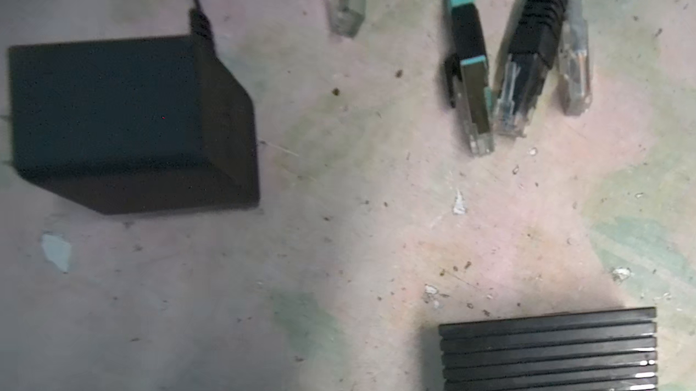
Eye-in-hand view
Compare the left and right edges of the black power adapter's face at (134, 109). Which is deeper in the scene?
left

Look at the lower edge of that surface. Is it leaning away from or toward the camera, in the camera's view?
toward

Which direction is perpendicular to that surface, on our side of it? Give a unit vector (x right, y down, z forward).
(-0.33, -0.24, -0.91)

